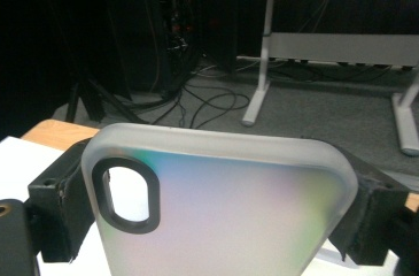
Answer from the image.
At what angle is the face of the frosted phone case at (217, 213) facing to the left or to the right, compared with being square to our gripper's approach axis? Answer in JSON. {"direction": "left", "degrees": 7}
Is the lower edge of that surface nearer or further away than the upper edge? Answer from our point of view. Further away.
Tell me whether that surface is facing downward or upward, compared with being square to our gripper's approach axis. Down.
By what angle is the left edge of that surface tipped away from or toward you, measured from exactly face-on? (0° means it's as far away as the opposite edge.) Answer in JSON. {"direction": "toward", "degrees": 2}
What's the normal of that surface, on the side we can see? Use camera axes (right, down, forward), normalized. x=0.01, y=0.48, z=-0.88
